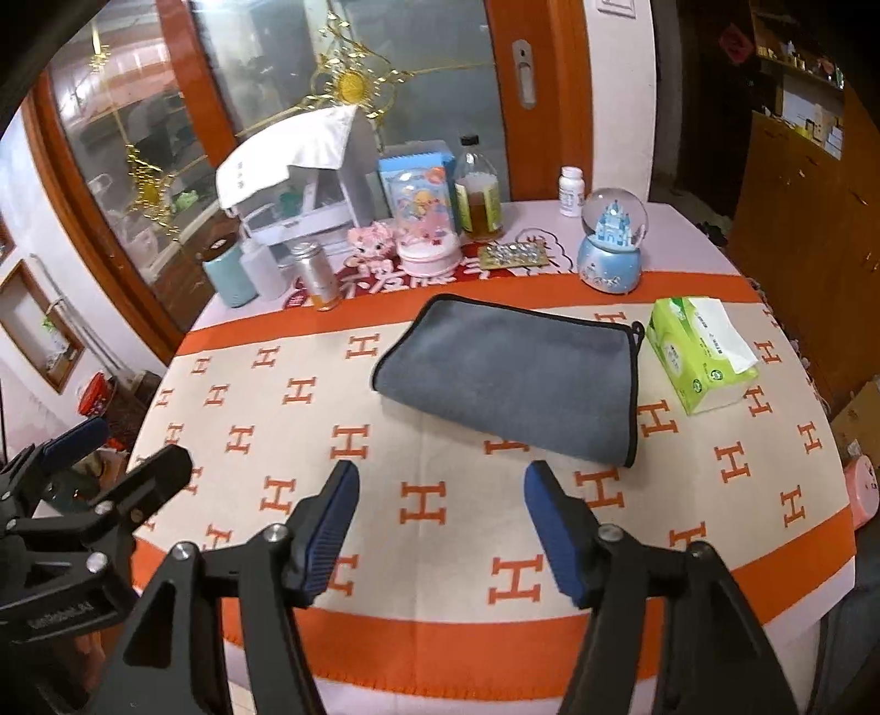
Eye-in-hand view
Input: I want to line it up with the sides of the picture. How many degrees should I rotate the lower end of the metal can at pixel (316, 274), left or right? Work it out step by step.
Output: Ends: lower (332, 308); upper (301, 240)
Result: Turn it 24° left.
